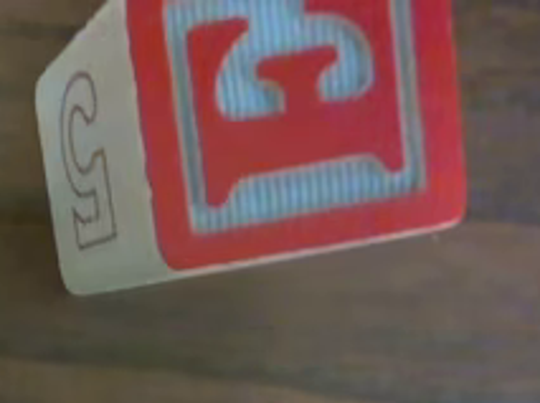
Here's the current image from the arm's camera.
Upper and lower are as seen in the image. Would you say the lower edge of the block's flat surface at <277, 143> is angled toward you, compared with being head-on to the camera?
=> Yes.
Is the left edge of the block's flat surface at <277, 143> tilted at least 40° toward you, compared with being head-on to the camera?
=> No.
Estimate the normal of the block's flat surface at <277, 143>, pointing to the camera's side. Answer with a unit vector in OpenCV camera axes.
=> [0.47, -0.15, -0.87]
